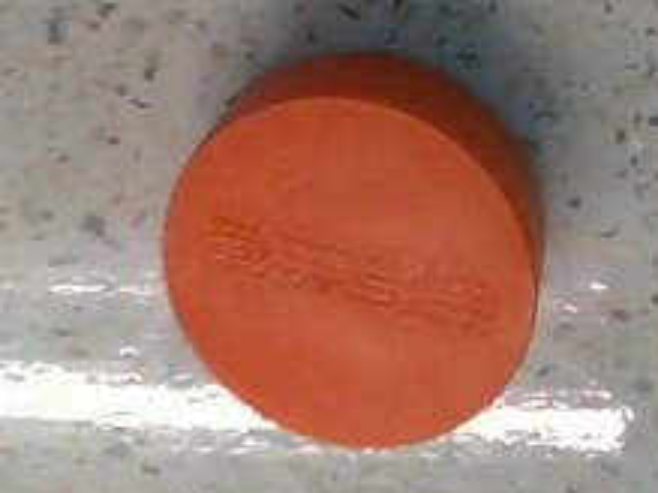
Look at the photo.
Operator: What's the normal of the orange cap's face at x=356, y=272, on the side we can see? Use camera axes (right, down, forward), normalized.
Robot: (-0.23, 0.43, -0.87)
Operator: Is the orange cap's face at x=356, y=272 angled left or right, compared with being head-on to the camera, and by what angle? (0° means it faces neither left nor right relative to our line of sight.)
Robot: 13 degrees left.
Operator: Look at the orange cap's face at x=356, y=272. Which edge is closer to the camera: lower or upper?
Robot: Upper.
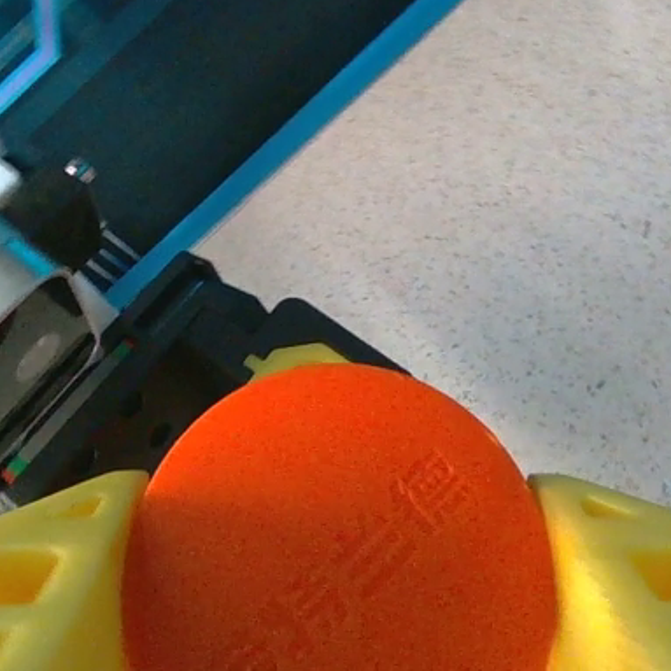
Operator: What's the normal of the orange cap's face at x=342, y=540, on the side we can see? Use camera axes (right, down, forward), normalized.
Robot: (-0.02, -0.42, -0.91)
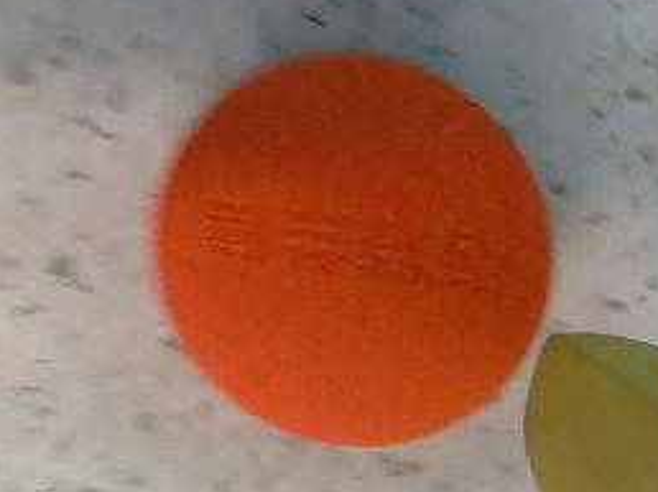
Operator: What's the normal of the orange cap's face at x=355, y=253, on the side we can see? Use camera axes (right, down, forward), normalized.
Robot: (-0.02, 0.17, -0.99)
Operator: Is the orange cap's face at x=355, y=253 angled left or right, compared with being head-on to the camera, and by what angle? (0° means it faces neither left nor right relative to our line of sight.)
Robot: 0 degrees.
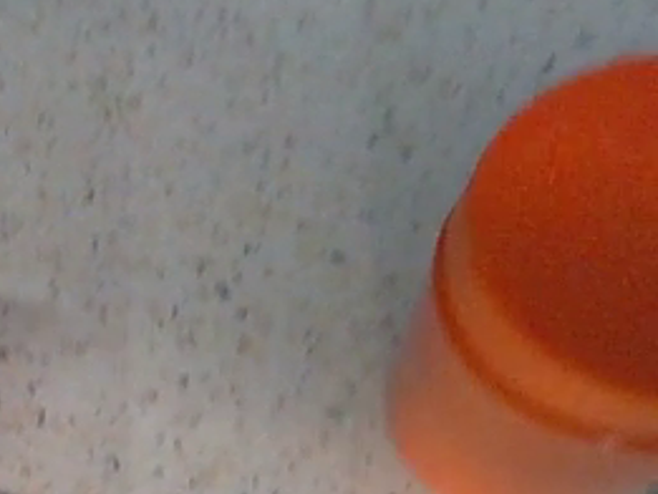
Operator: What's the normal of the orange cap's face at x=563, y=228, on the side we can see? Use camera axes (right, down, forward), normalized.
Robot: (-0.01, -0.37, -0.93)
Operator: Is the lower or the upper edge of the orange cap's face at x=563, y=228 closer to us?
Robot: Lower.
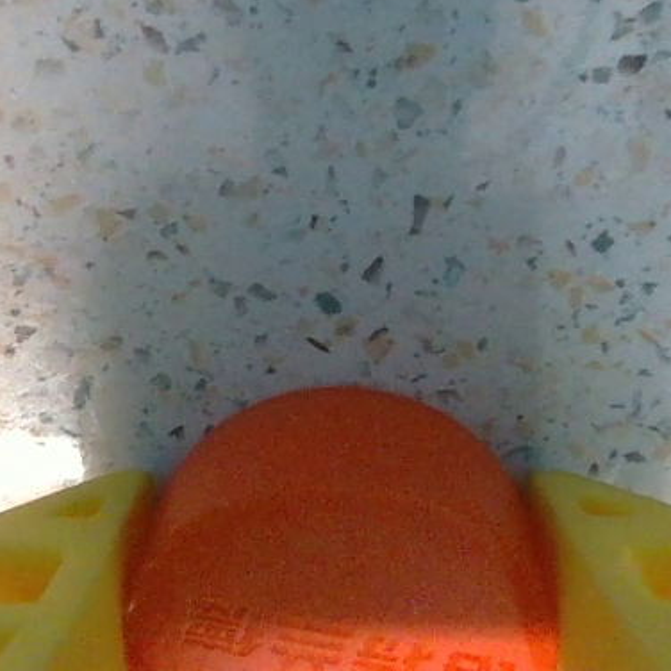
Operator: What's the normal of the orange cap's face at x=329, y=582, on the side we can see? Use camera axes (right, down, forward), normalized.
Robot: (0.00, 0.35, -0.94)
